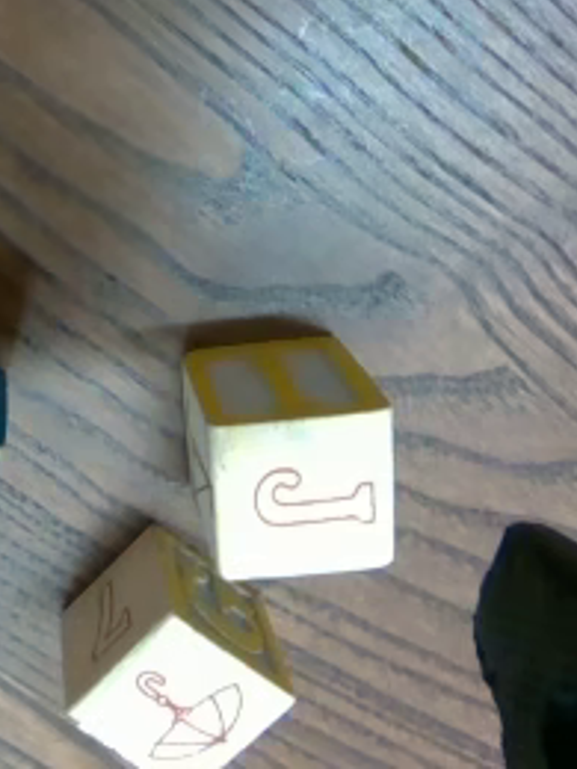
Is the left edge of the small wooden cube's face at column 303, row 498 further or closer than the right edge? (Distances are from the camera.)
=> closer
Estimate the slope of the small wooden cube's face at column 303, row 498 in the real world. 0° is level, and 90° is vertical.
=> 1°
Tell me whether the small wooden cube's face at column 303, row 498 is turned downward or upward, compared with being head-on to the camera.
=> downward
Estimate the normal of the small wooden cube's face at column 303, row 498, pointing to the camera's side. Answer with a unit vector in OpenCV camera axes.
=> (0.24, 0.41, -0.88)
